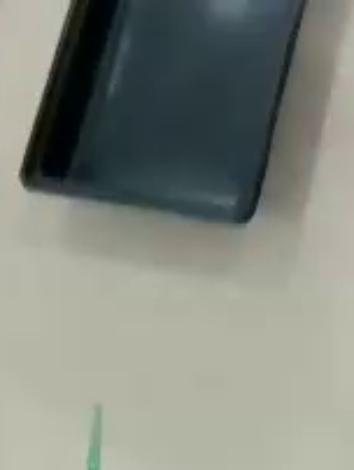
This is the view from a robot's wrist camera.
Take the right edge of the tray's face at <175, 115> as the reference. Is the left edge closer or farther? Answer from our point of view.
farther
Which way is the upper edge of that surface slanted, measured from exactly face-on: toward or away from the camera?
away
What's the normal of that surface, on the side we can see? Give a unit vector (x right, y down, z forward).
[-0.43, -0.24, -0.87]
